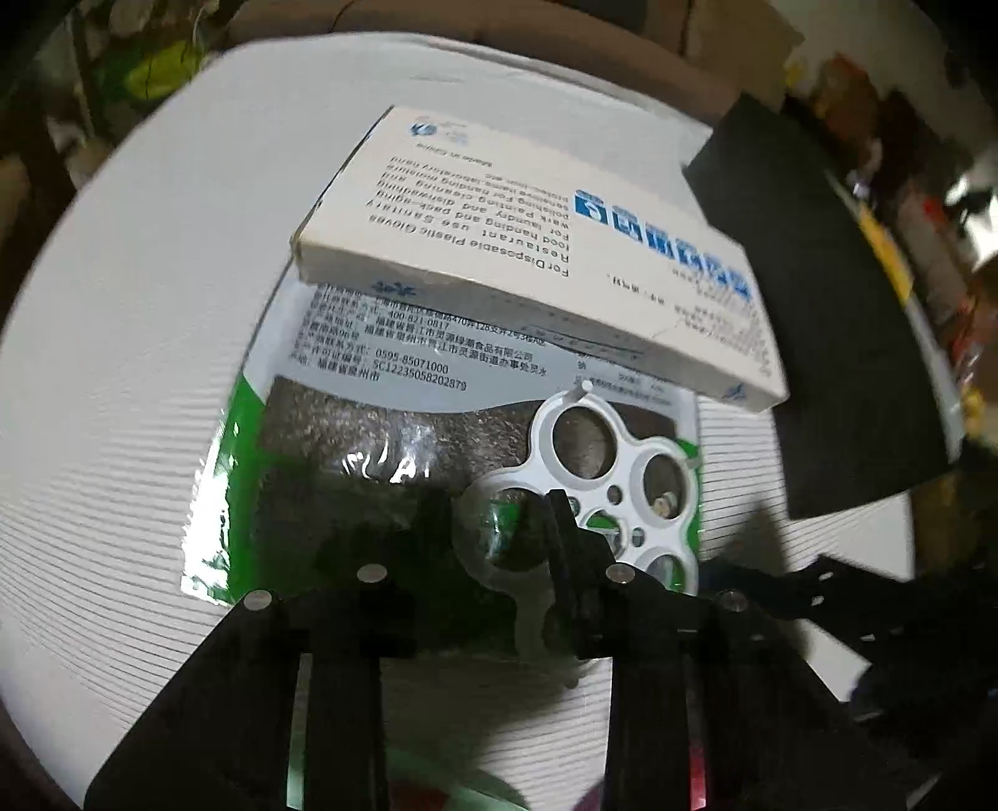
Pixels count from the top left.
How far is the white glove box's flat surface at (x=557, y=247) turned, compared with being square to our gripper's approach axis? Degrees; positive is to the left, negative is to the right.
-20
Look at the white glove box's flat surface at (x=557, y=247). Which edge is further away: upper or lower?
Upper.
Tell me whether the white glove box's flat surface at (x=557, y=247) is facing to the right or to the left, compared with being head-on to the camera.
Right.
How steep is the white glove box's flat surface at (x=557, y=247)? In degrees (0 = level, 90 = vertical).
3 degrees.
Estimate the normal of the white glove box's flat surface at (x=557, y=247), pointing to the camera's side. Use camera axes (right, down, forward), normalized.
(0.31, -0.33, -0.89)
